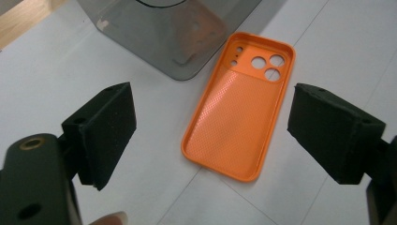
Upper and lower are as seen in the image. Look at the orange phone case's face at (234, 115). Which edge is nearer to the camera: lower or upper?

The lower edge

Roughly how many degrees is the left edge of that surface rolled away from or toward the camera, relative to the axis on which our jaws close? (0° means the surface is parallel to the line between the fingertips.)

Away from the camera by 4°

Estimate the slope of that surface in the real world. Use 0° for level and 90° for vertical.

1°

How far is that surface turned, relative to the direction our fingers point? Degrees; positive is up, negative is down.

40

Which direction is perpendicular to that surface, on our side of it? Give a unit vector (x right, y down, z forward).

(-0.07, -0.39, -0.92)

